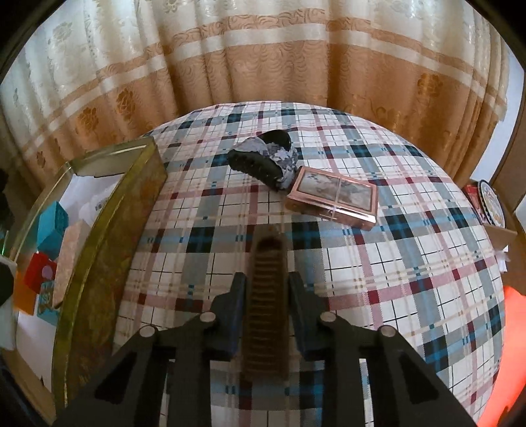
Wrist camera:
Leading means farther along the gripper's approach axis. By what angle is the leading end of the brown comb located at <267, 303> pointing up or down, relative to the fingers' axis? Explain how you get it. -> Ends: upper <270, 224>; lower <264, 381>
Axis, lower to upper (right, down, forward): x=0.05, y=-0.73, z=0.68
Fingers: x=0.01, y=-0.19, z=0.98
Result: Up by 36°
